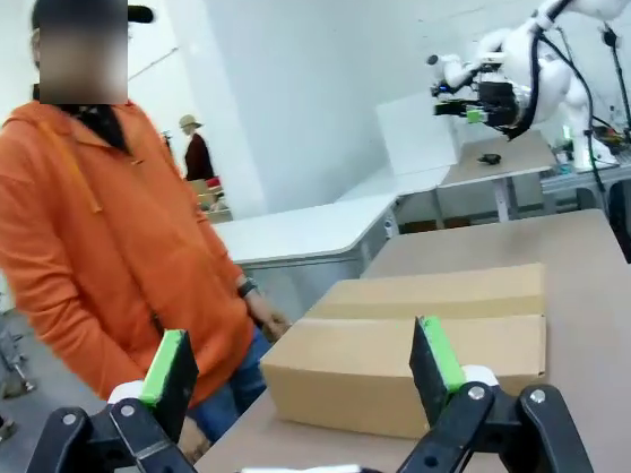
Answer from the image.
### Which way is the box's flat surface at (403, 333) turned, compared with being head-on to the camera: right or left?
left

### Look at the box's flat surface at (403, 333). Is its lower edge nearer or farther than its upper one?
nearer

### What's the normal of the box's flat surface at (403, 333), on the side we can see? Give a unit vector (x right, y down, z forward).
(-0.24, -0.94, -0.26)

